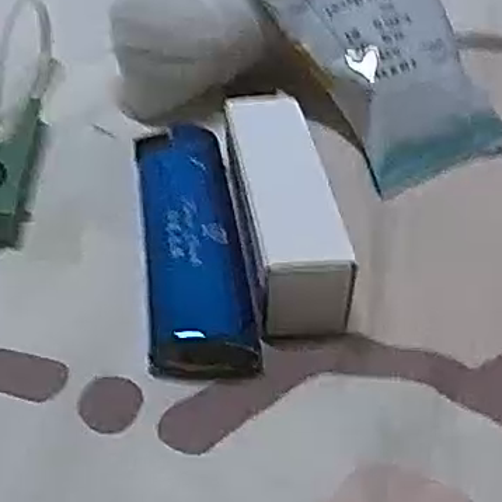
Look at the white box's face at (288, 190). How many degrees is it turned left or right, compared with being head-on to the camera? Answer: 4° right
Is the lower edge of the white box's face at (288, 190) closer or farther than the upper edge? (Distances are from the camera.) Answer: Closer
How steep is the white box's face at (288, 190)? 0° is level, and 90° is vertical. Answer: 6°
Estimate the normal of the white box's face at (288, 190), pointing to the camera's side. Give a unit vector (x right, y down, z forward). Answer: (0.02, -0.77, -0.64)
